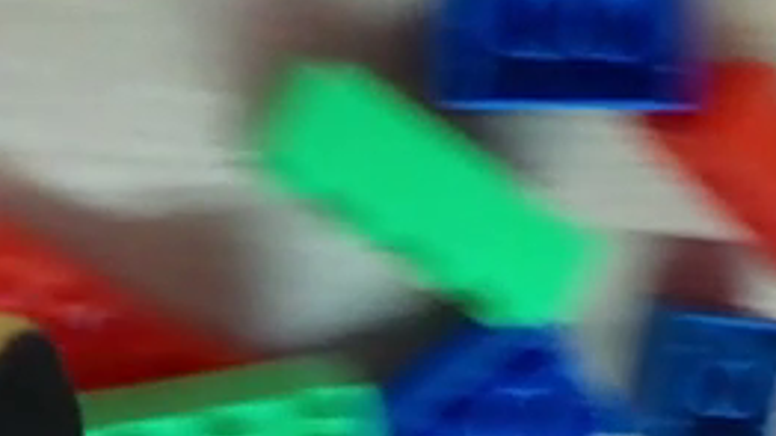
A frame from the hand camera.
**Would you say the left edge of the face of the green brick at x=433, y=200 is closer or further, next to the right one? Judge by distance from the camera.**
Closer

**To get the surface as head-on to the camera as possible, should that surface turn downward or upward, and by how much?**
Turn it 11 degrees up

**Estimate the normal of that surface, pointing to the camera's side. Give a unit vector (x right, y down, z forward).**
[0.28, 0.20, -0.94]

